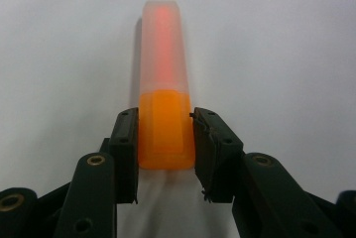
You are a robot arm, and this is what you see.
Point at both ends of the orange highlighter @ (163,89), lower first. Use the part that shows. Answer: (167,169) and (159,1)
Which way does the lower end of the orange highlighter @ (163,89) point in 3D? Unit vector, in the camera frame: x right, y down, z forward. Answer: x=0.07, y=0.88, z=-0.47
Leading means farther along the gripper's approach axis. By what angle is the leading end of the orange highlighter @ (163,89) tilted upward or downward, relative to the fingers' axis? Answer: 44 degrees upward
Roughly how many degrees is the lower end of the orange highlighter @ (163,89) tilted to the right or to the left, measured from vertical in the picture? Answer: 3 degrees to the right
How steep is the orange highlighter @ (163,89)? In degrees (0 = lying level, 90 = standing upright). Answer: 0 degrees
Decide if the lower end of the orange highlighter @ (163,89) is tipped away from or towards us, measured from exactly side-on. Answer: towards us
